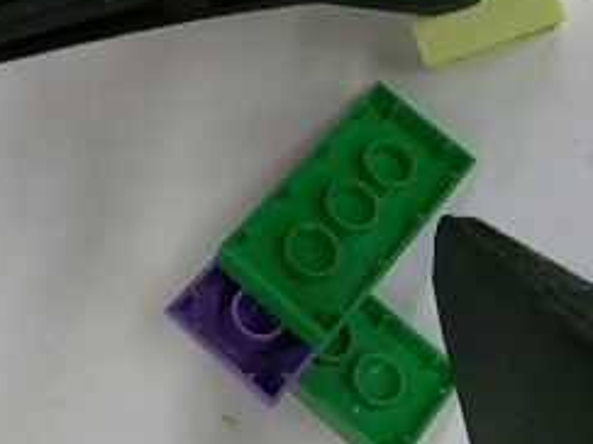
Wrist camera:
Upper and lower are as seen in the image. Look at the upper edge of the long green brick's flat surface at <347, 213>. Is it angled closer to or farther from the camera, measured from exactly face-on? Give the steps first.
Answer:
Normal (right, down, forward): (0.24, -0.42, -0.88)
Result: farther
